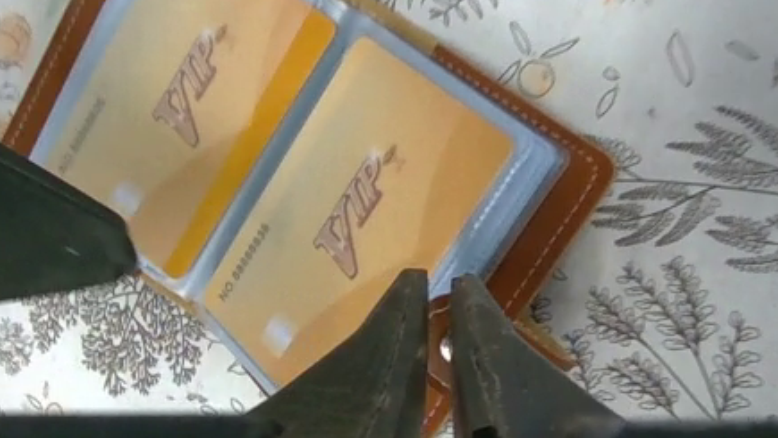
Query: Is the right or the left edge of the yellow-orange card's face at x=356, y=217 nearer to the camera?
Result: Right
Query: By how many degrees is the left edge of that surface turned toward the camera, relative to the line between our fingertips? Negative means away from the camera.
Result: -23
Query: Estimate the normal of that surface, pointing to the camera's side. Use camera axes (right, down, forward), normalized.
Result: (-0.46, -0.02, -0.89)
